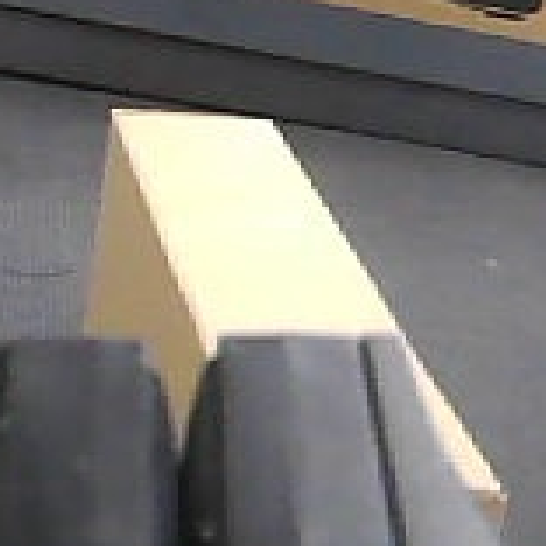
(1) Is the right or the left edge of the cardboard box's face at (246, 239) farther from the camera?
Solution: The right edge
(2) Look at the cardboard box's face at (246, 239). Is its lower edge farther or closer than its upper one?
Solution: Closer
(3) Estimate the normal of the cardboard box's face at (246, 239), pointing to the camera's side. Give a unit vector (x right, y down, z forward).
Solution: [0.17, -0.91, -0.38]
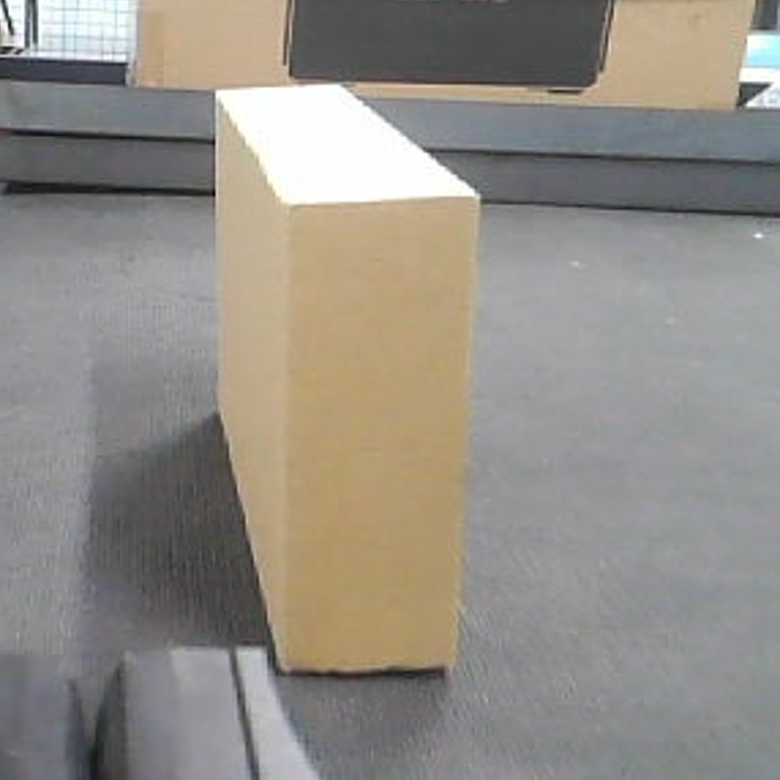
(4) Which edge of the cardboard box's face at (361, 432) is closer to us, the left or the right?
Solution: The left edge
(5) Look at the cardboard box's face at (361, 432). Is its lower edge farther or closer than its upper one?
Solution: Farther
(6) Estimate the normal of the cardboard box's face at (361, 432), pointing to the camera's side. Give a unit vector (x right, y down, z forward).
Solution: [0.26, 0.32, -0.91]
